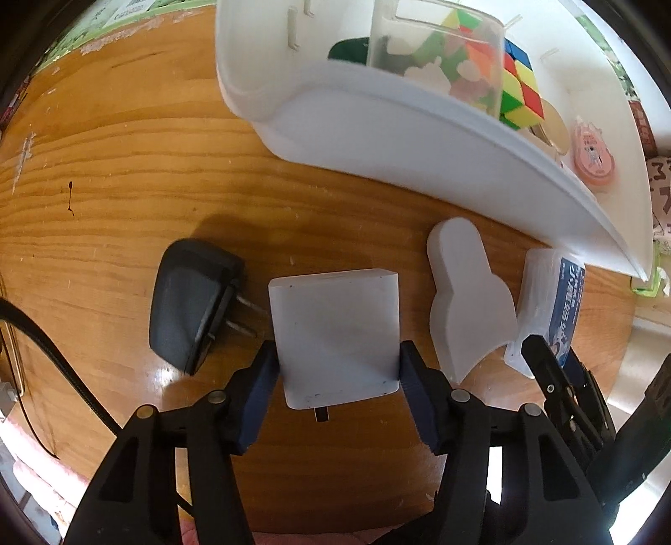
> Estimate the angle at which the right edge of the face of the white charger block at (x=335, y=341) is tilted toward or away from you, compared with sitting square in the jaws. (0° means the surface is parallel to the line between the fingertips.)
10° away
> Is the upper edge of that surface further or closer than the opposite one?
Closer
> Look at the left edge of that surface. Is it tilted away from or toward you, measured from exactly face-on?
Toward
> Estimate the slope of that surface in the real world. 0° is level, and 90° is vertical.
1°
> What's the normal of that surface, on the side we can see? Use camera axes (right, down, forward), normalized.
[0.18, 0.12, -0.98]
